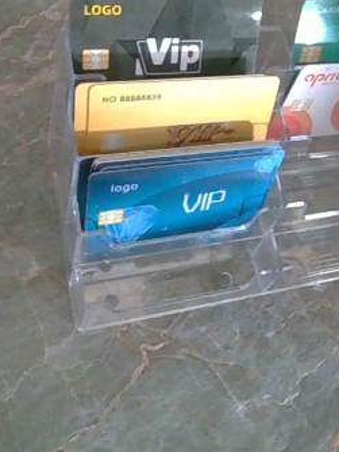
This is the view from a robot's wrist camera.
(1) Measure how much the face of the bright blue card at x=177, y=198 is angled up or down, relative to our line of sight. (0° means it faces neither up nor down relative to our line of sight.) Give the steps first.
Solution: Normal (right, down, forward): x=0.29, y=0.72, z=-0.62
Result: 47° down.
